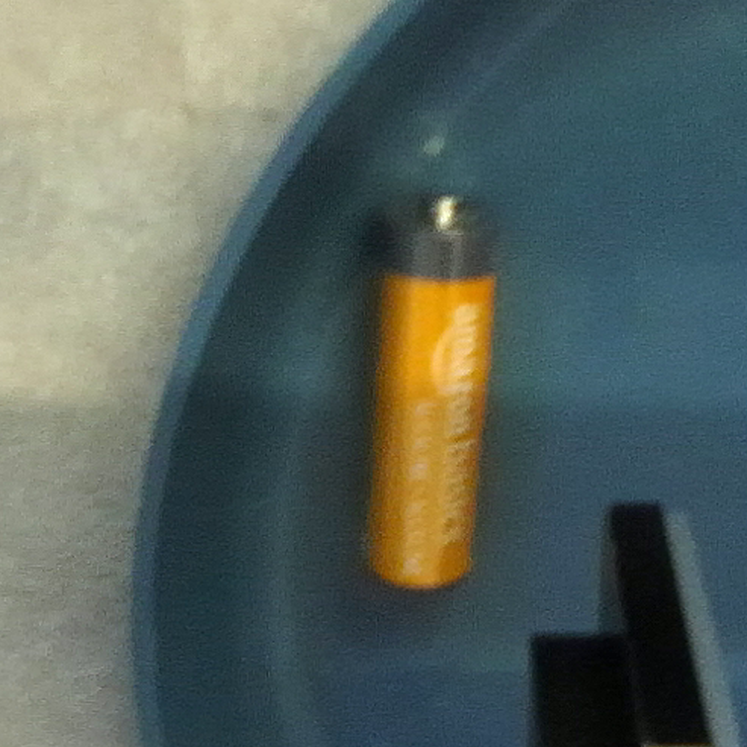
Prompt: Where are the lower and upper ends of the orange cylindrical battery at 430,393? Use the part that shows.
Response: 417,587 and 444,195

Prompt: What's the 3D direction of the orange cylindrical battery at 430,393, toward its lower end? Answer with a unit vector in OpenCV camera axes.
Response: x=-0.05, y=0.94, z=0.34

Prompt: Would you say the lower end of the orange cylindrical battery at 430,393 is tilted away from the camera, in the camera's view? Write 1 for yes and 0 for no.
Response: 1

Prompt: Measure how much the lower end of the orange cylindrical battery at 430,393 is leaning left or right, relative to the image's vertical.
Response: left by 4°

